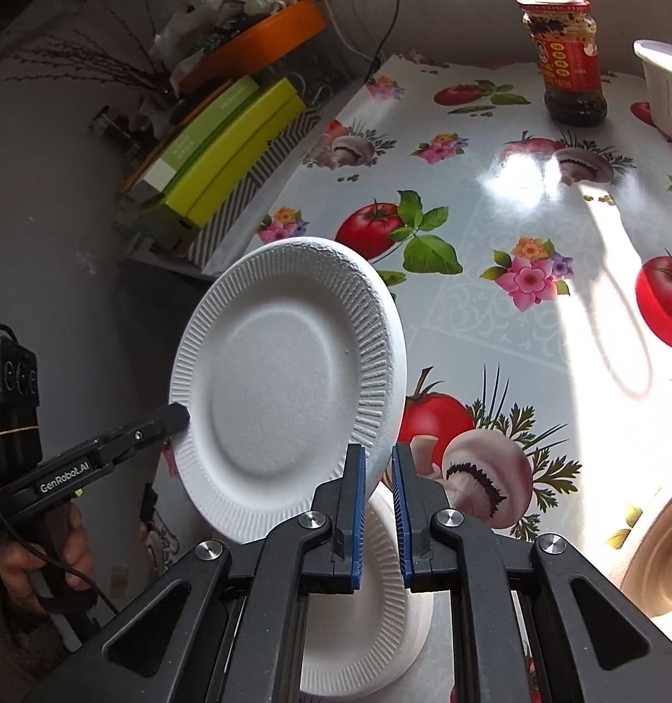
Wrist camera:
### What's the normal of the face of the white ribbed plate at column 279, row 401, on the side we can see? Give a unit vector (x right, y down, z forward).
[-0.54, -0.27, -0.80]

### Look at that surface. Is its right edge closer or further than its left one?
closer

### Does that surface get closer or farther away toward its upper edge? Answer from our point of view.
farther away

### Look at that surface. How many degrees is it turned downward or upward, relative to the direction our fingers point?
30° upward

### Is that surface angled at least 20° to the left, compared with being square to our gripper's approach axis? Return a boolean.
true

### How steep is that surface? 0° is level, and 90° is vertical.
6°

